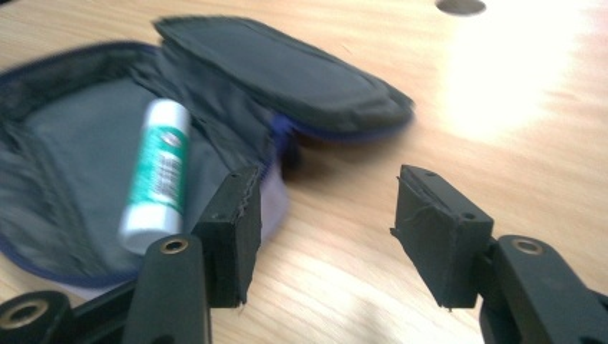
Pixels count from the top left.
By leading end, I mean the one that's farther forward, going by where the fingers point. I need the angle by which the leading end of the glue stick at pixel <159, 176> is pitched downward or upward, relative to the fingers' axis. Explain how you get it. Ends: upper <171, 100>; lower <146, 254>
Axis, lower to upper (right, down, forward): [-0.16, -0.77, 0.62]
Fingers: [-0.01, -0.31, 0.95]
Result: upward by 33°
